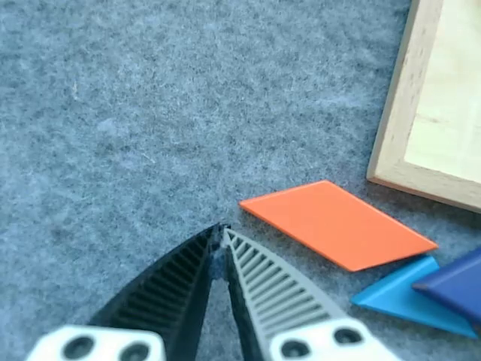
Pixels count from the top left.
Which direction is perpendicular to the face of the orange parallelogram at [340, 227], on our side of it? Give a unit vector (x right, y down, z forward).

[0.01, -0.09, -1.00]

